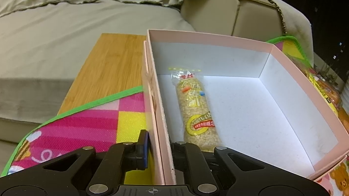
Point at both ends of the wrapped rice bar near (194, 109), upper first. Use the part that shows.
(179, 64) and (208, 153)
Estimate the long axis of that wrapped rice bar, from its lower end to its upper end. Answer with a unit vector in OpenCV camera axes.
[-0.17, -0.70, 0.69]
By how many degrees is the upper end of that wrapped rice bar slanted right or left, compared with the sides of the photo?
18 degrees left
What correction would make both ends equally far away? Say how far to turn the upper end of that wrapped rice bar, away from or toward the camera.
turn it 42 degrees toward the camera
